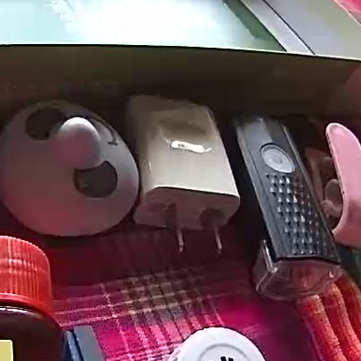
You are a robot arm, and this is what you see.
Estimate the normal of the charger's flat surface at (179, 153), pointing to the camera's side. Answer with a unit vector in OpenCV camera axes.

[0.39, -0.62, -0.68]

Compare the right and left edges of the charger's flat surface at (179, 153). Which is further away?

Right.

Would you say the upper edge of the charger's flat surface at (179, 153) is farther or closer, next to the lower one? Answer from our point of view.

Farther.

